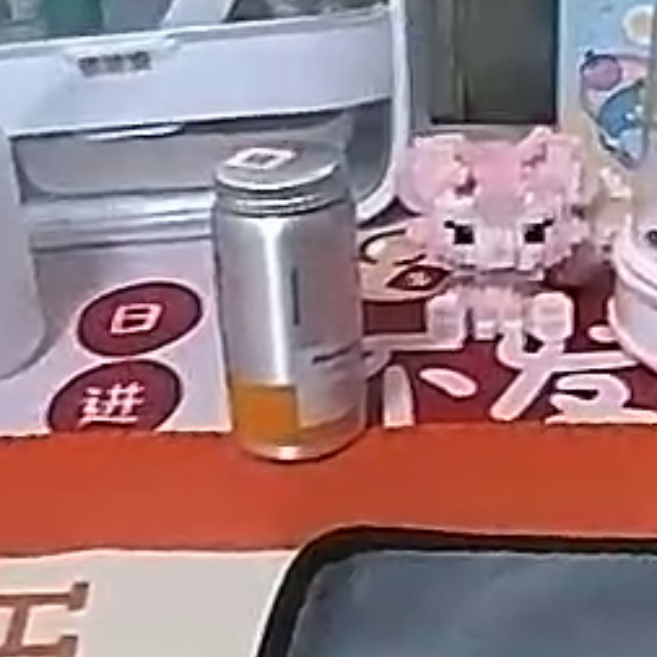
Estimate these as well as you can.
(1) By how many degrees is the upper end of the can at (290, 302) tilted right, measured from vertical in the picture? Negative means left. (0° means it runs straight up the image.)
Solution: -5
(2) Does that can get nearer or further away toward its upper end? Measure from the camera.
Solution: Nearer
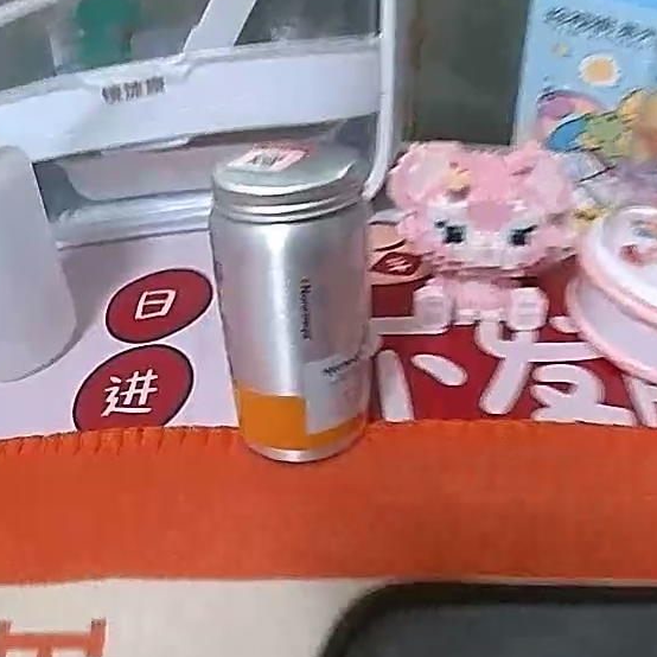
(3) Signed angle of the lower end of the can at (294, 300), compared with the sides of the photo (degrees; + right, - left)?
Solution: 6
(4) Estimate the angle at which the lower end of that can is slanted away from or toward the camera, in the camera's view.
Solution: Away from the camera by 28°
